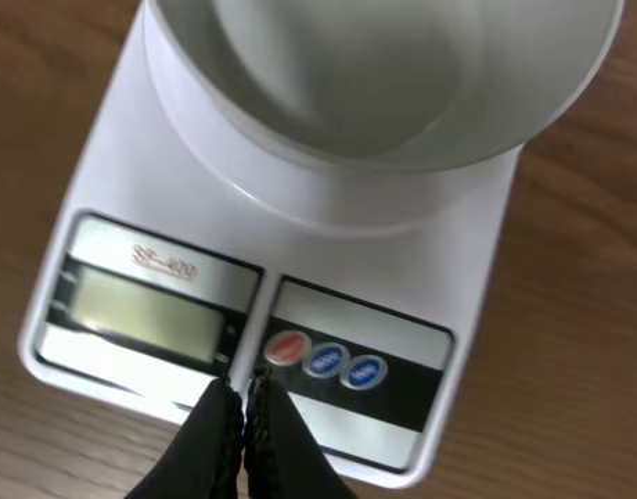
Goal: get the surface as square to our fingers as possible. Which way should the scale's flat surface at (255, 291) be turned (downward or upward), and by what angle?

turn it down by 26°

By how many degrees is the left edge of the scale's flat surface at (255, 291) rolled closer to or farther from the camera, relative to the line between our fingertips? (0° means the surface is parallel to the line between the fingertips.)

closer by 3°

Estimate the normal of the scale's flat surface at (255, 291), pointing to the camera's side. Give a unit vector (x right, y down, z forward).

x=0.20, y=0.00, z=-0.98

